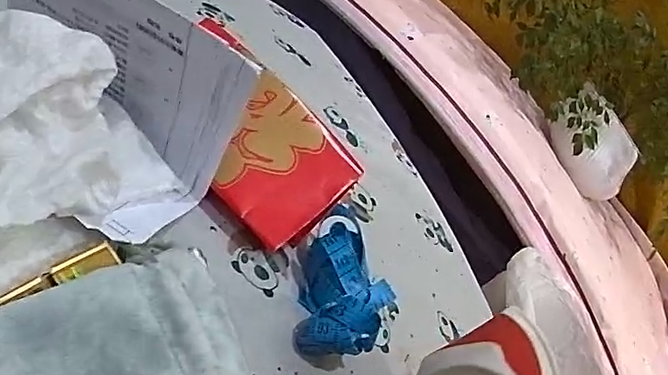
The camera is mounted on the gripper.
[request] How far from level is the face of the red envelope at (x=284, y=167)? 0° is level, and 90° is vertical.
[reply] 44 degrees
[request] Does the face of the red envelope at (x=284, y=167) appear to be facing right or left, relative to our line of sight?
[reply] Right
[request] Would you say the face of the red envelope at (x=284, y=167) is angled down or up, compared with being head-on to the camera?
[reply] Up
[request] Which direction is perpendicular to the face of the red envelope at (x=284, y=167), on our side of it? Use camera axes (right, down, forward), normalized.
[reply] (0.24, -0.21, -0.95)
